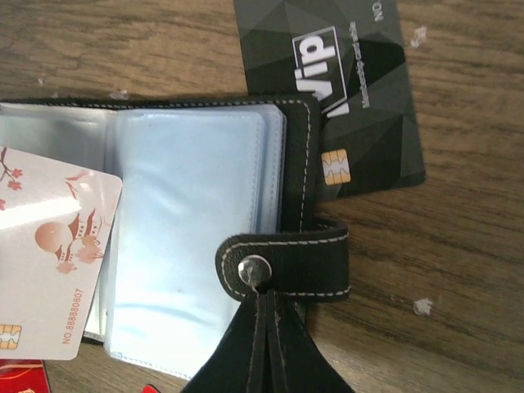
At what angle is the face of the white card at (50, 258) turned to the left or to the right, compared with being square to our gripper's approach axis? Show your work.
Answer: Normal (right, down, forward): [0.29, 0.29, -0.91]
Fingers: [0.01, -0.42, 0.91]
Result: 18° right
